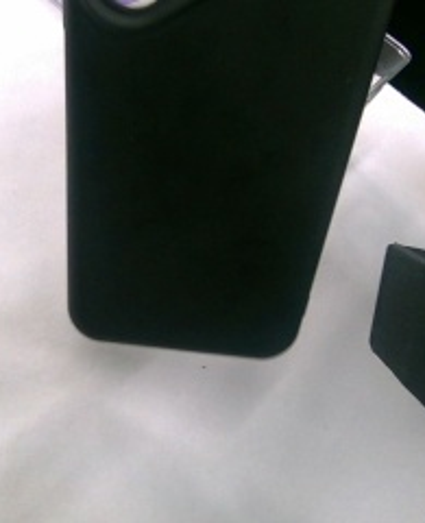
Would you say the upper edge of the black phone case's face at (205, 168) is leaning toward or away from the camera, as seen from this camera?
Toward the camera
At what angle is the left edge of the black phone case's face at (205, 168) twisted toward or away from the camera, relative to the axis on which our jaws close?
6° away from the camera
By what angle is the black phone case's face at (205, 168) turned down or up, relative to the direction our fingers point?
12° down
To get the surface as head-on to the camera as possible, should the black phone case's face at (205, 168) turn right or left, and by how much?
Turn it 2° left
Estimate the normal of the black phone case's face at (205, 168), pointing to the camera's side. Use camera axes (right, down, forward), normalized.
[0.04, 0.49, -0.87]
